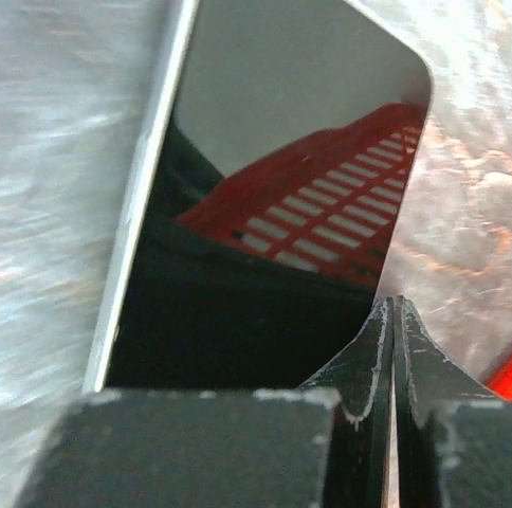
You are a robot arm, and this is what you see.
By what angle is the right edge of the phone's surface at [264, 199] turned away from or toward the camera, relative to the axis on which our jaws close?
45° away from the camera.

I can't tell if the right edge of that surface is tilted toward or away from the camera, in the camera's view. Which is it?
Away from the camera.

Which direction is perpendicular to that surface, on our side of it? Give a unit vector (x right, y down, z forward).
x=0.47, y=0.25, z=-0.84

